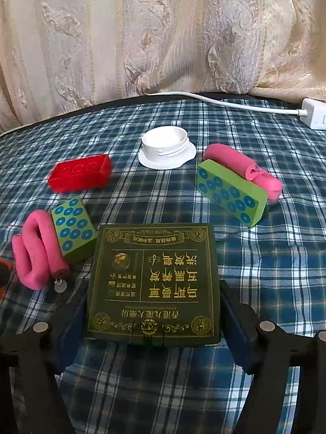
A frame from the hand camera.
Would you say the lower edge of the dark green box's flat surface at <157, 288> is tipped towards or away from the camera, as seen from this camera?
towards
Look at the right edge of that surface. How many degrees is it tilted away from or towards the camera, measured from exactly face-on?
5° towards
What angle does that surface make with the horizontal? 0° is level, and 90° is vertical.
6°
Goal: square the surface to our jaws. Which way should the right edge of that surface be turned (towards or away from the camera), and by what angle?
turn it 6° away from the camera
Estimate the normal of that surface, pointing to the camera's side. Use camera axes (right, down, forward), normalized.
x=-0.07, y=-0.58, z=-0.81
